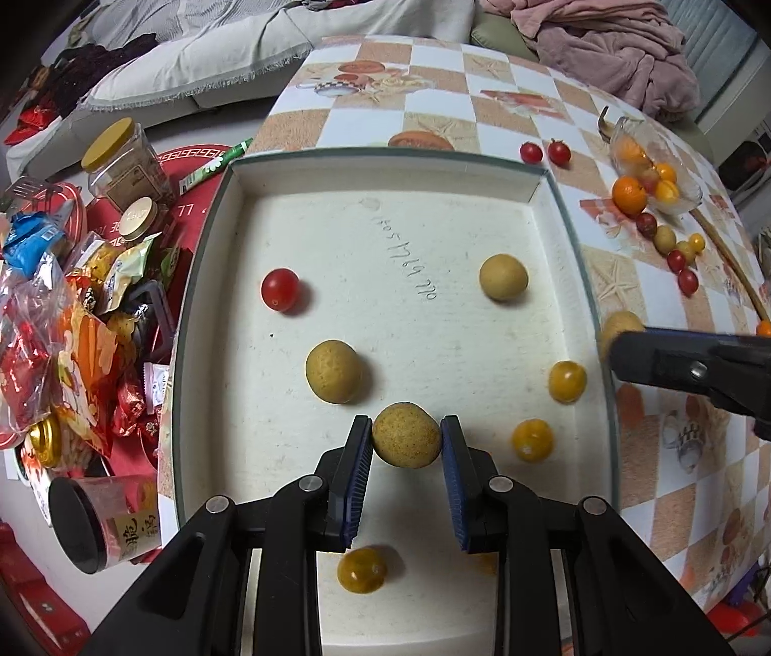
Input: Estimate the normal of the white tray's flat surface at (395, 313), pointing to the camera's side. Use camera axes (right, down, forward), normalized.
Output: (0.04, -0.33, -0.94)
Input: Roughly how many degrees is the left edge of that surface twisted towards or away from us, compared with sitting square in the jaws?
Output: towards by 5°
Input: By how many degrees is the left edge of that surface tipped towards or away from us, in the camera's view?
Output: towards by 5°
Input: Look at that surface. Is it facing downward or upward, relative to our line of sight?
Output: up
